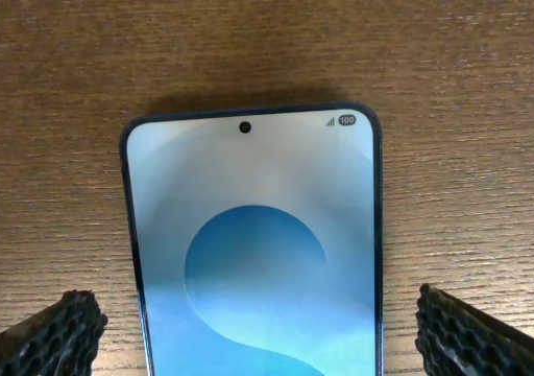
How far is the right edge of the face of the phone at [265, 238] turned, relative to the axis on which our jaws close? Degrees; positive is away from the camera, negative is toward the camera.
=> -4
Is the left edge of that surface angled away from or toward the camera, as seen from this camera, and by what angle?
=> Away from the camera by 3 degrees
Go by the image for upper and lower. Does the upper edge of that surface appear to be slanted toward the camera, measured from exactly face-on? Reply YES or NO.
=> YES
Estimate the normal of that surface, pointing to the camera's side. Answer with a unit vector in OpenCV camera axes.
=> (-0.05, 0.16, -0.99)
